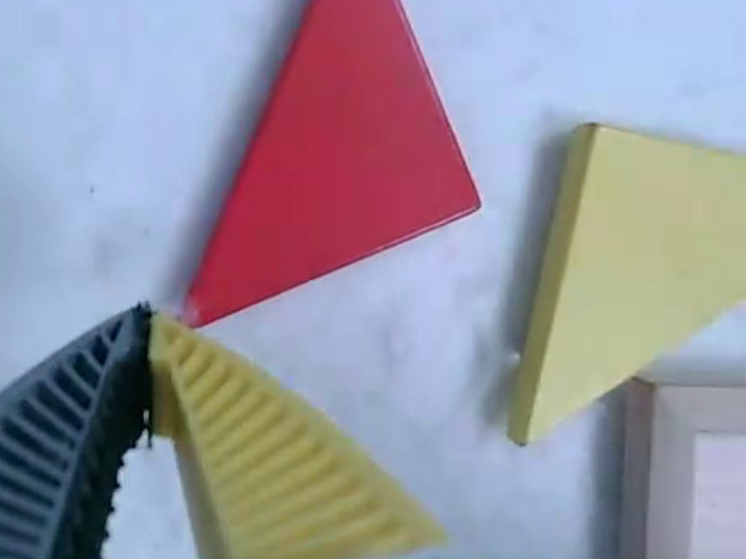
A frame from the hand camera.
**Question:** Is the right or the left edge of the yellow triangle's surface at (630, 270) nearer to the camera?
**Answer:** Left

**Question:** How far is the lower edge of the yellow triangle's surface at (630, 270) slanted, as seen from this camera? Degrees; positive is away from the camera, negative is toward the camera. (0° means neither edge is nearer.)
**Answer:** 7

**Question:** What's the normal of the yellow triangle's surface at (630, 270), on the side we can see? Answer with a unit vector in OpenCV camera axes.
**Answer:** x=0.27, y=0.12, z=-0.95

